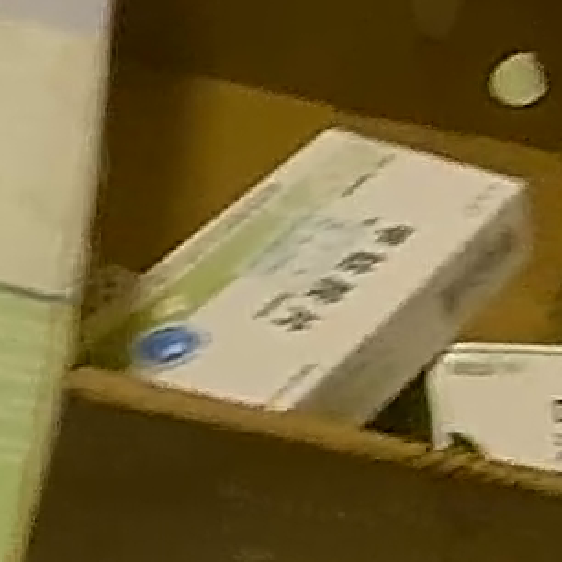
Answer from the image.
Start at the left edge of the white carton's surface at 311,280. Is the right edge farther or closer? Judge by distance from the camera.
Closer.

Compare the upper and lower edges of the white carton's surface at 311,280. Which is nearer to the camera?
The lower edge.

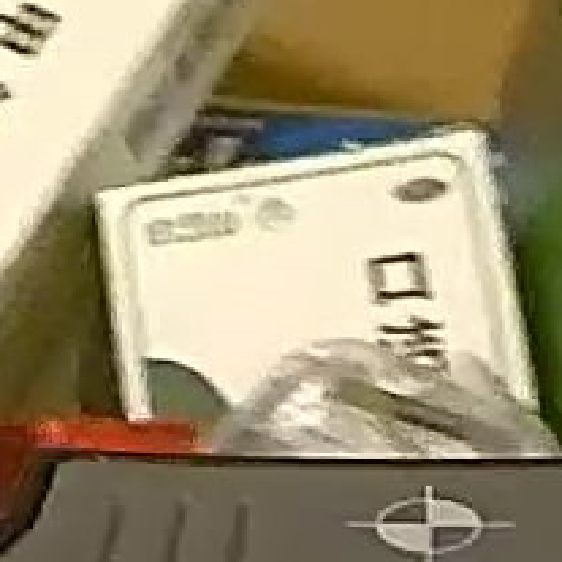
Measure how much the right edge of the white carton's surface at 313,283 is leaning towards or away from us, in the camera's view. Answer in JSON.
{"direction": "towards", "degrees": 6}

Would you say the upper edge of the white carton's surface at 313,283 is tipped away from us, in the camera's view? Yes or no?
Yes.

